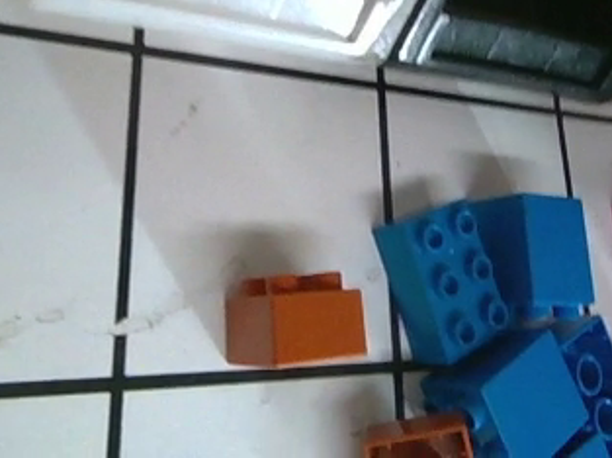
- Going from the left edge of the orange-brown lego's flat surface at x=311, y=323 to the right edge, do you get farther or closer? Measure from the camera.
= farther
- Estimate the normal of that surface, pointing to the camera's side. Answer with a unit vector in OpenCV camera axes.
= (0.48, -0.11, -0.87)
